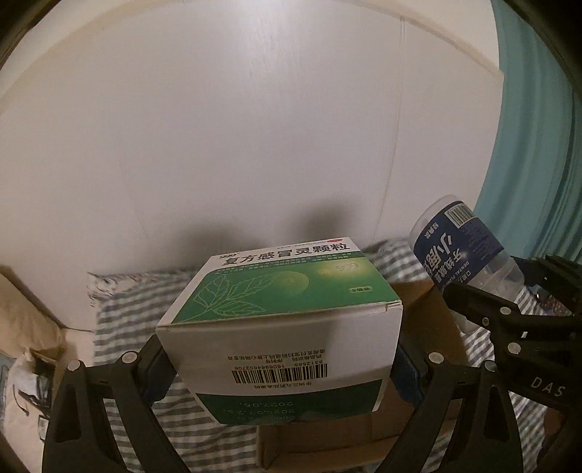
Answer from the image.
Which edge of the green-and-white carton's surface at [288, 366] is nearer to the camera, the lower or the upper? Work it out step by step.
Normal (right, down, forward): (0.01, 0.25, -0.97)
Result: the upper edge
